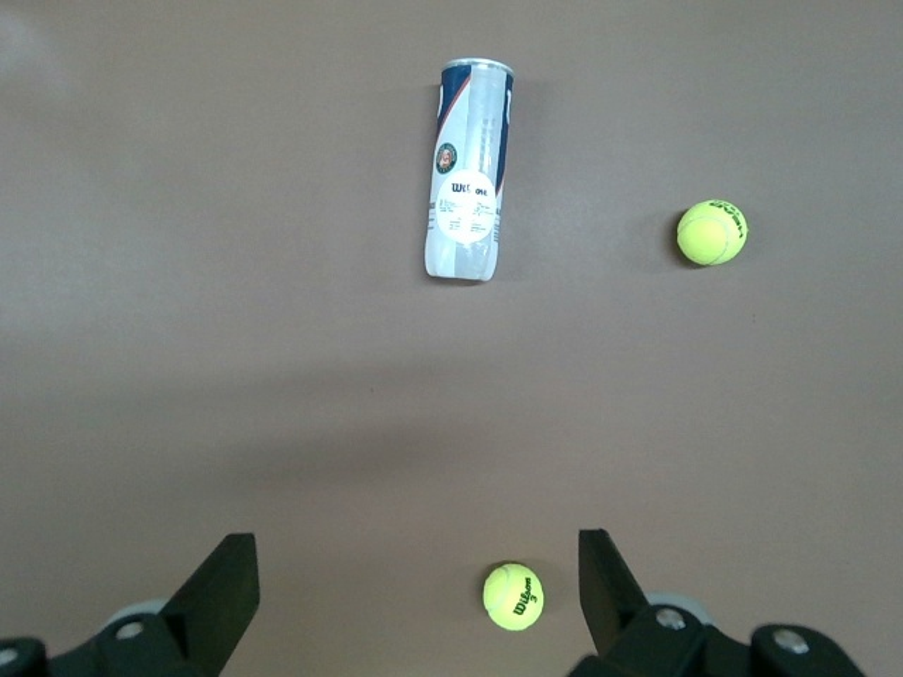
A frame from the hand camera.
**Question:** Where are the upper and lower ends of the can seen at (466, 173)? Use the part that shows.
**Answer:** (471, 57) and (461, 278)

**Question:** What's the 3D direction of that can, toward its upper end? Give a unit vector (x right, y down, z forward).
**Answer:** [0.04, -0.99, -0.16]

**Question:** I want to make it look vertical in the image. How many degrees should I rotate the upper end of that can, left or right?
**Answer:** turn it 2° left

